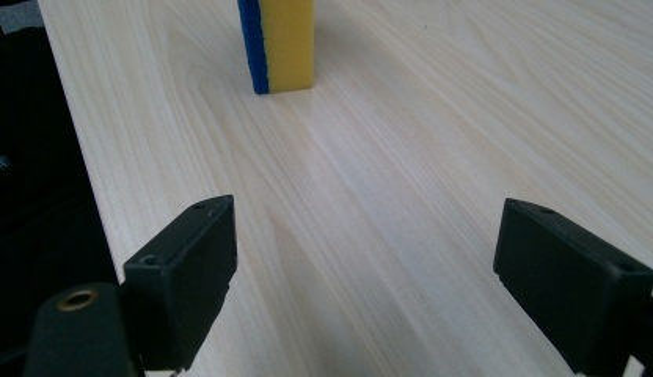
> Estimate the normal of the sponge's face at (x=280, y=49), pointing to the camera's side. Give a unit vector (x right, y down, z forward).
[0.22, 0.83, -0.52]
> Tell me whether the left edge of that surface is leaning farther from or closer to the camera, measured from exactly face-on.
closer
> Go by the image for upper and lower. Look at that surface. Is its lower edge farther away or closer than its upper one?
farther away
